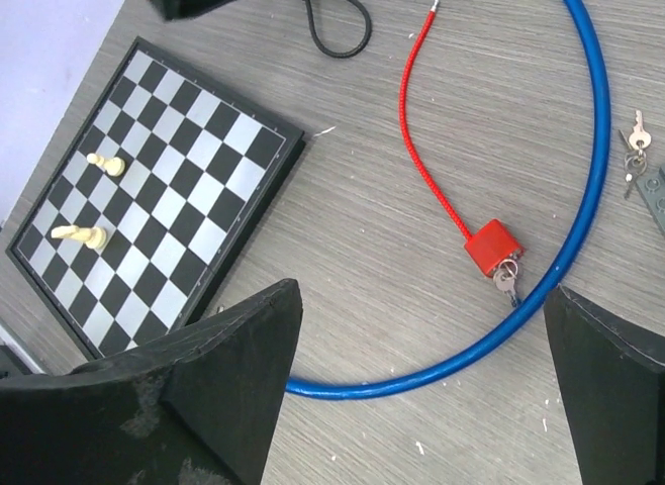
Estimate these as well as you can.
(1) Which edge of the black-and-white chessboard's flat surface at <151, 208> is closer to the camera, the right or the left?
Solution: Right.
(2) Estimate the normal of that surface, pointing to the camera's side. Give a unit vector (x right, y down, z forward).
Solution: (-0.54, -0.21, -0.82)
